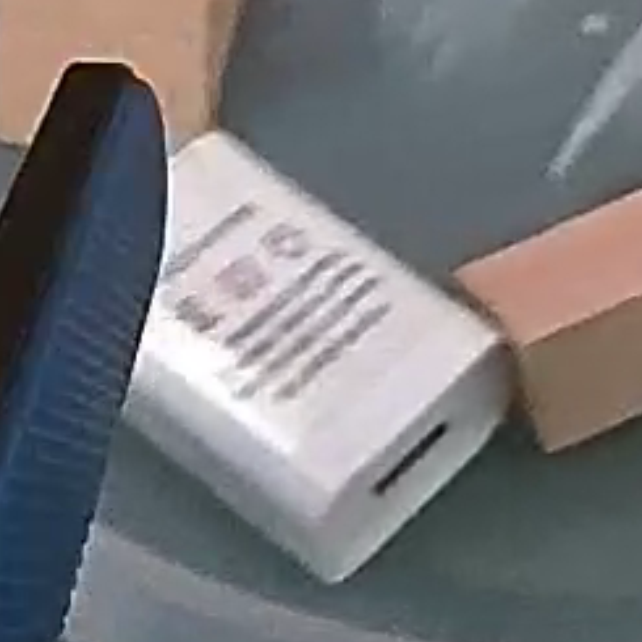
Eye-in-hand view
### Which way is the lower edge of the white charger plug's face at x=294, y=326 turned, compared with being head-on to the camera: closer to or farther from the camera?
closer

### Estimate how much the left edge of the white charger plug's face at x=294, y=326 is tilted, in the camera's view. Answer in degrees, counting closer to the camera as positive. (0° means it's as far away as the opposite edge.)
-5

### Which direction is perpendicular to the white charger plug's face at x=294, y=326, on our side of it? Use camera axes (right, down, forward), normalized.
x=-0.06, y=-0.54, z=-0.84

